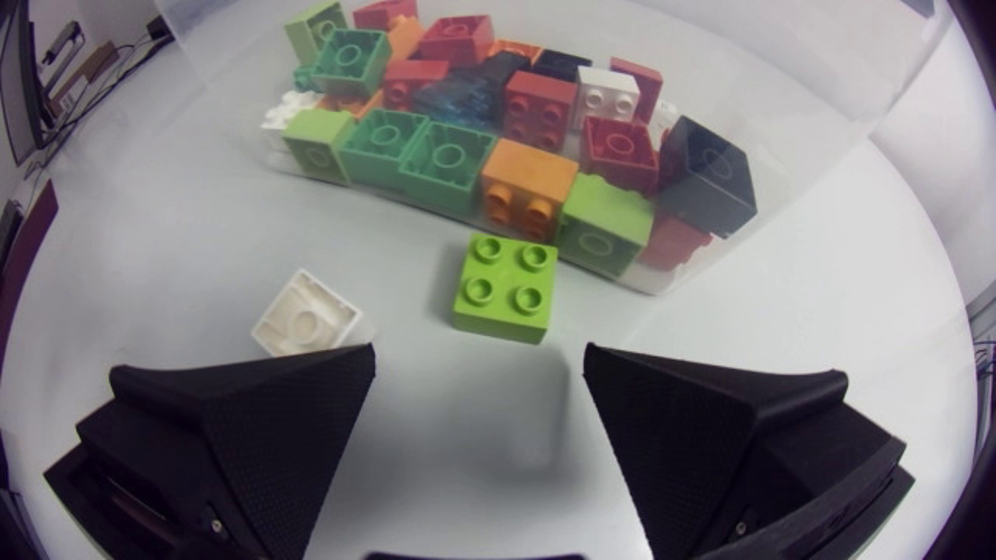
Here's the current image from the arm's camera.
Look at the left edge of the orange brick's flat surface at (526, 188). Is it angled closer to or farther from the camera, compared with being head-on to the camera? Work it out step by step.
Normal (right, down, forward): [-0.38, 0.84, -0.37]
Result: Farther
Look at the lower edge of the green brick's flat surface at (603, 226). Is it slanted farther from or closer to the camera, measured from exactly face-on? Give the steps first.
Normal (right, down, forward): [-0.38, 0.83, -0.40]
Result: Farther
